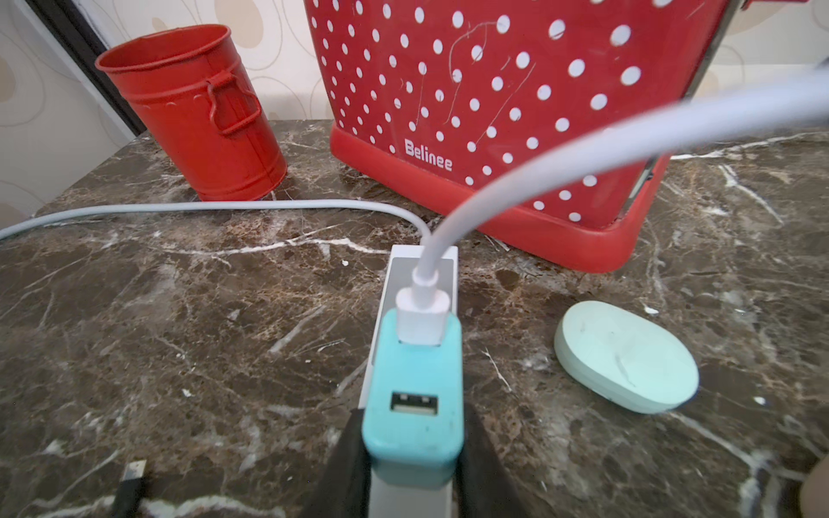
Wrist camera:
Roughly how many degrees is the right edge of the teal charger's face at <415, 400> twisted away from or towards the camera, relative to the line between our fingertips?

2 degrees towards

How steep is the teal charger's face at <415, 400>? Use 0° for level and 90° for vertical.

3 degrees

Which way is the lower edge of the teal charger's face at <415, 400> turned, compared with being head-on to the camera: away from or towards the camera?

towards

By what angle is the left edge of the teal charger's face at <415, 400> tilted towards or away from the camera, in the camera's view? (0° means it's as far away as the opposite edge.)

2 degrees away

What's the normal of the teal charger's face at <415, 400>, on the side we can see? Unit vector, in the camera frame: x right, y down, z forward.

[-0.04, -0.64, -0.77]

